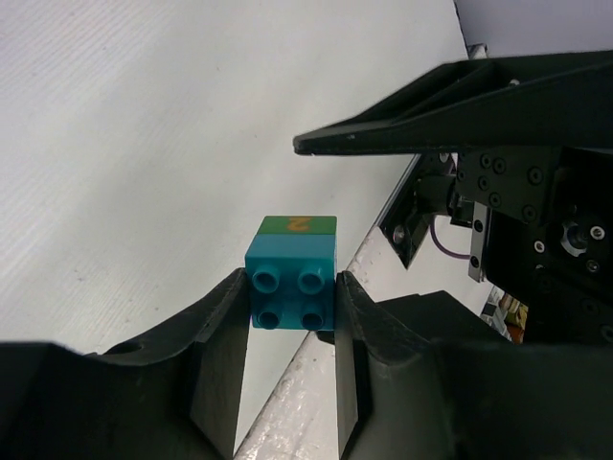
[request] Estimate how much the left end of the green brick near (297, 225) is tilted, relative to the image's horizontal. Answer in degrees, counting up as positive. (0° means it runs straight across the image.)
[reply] 1
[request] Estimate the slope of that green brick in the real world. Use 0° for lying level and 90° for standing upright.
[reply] 47°
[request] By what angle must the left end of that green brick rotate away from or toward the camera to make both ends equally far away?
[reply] turn it 5° toward the camera
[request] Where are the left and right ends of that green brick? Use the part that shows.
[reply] (258, 224) and (336, 225)
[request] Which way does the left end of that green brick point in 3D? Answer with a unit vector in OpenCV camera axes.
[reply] x=-1.00, y=-0.01, z=0.06
